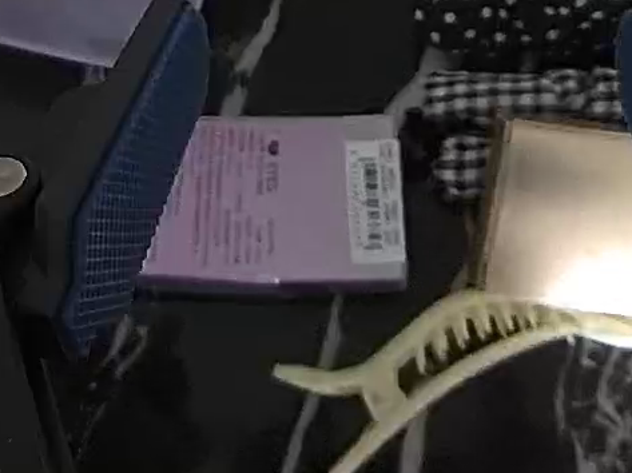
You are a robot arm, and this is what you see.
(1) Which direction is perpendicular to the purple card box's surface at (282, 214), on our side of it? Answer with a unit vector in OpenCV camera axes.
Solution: [-0.11, -0.29, -0.95]
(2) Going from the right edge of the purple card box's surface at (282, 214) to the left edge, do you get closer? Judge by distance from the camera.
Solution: No.
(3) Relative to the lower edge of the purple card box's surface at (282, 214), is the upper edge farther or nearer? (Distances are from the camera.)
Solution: Farther.
